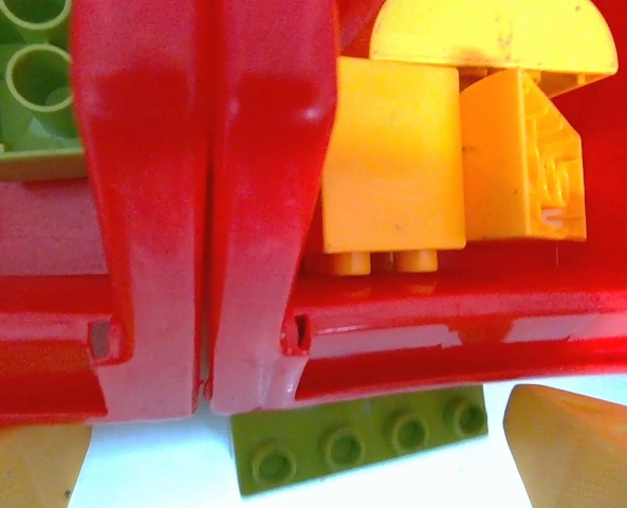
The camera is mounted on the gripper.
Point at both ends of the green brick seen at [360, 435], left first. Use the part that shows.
[235, 460] and [489, 408]
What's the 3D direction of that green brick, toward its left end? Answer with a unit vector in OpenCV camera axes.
(-0.96, 0.10, -0.27)
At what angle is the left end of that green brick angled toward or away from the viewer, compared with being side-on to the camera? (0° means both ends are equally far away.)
toward the viewer by 19 degrees
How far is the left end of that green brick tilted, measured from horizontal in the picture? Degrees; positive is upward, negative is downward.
-12
